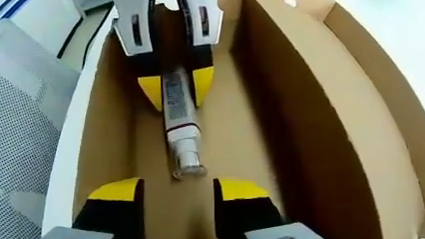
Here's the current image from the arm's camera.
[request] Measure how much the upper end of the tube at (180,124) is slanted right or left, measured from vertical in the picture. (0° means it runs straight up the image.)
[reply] Left by 10 degrees
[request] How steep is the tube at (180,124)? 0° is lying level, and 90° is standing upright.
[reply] 6 degrees
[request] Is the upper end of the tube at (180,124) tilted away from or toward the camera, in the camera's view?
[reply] Away from the camera
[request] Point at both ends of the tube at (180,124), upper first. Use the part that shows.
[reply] (171,69) and (190,178)
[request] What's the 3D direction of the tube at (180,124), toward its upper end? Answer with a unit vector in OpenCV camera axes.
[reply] (-0.23, -0.87, 0.43)
